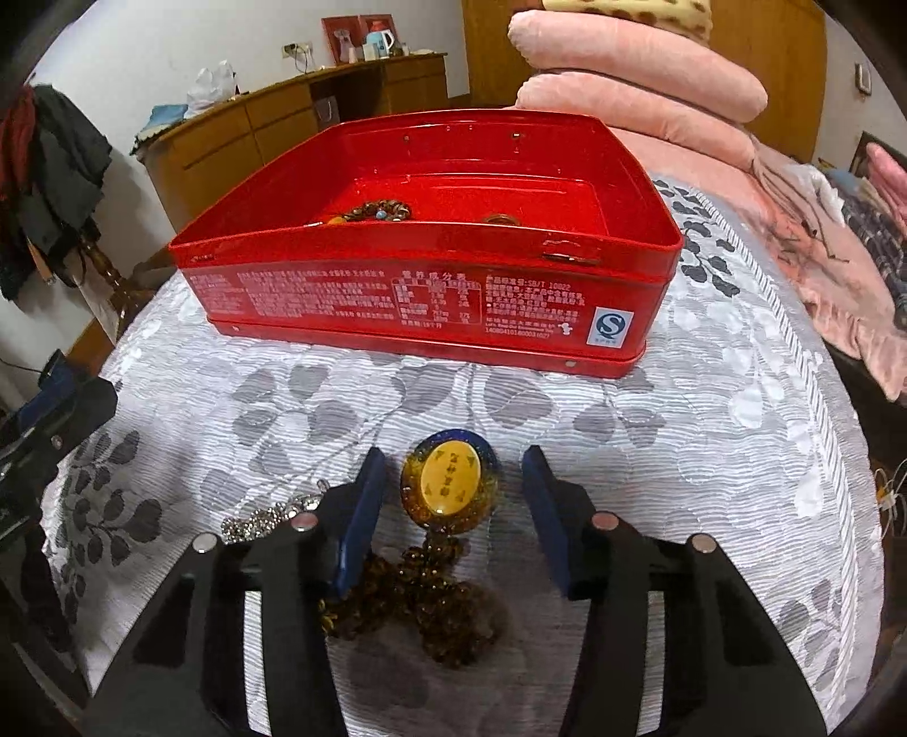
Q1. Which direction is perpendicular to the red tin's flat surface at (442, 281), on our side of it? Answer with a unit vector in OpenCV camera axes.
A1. (-0.21, 0.77, -0.60)

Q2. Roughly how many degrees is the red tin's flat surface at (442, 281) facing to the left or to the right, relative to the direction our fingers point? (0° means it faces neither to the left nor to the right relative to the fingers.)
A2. 15 deg left

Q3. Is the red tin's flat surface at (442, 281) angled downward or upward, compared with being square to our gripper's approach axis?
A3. down

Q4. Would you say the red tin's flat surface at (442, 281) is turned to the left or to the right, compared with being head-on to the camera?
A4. left

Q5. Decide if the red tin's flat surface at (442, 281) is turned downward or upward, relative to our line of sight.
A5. down

